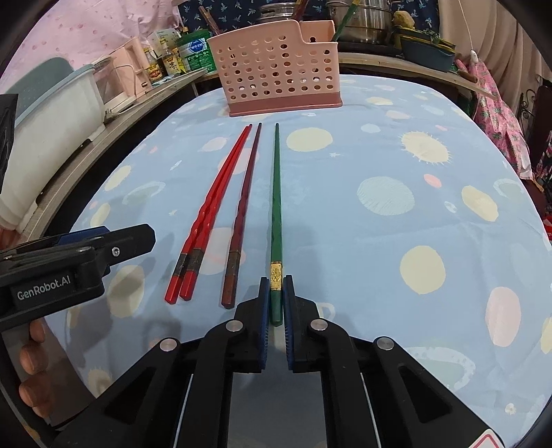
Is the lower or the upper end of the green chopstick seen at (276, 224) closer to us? the lower end
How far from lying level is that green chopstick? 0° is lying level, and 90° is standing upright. 1 degree
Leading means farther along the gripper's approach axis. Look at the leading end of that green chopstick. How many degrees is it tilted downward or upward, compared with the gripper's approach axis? upward by 38 degrees
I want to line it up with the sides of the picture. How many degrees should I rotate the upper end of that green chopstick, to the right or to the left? 0 degrees
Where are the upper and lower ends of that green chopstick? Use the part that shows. (277, 123) and (276, 326)
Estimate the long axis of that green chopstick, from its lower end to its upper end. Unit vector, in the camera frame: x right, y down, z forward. (0.01, -0.77, 0.64)
